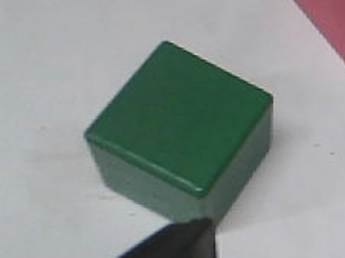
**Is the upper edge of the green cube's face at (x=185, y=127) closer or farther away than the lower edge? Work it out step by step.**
Normal (right, down, forward): (-0.09, -0.43, -0.90)
Result: farther away

